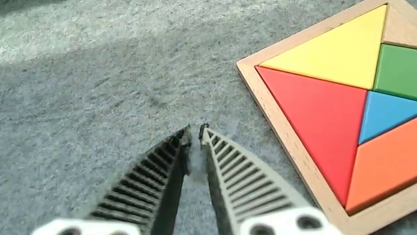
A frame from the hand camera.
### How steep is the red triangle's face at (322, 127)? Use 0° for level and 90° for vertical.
1 degree

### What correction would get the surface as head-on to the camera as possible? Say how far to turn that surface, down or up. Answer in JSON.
{"turn": "down", "degrees": 22}

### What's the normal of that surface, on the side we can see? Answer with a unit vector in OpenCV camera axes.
(-0.21, -0.40, -0.89)

